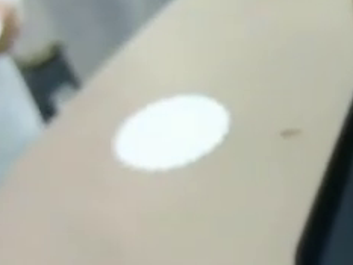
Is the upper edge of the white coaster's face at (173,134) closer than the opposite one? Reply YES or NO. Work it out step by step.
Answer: Normal (right, down, forward): x=-0.26, y=-0.78, z=-0.57
Result: NO
